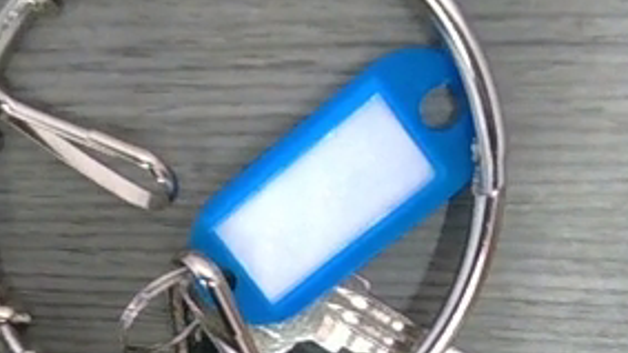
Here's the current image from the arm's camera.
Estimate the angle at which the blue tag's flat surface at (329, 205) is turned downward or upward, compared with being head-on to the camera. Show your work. Normal (right, down, forward): [0.08, -0.02, -1.00]
Result: 0 deg
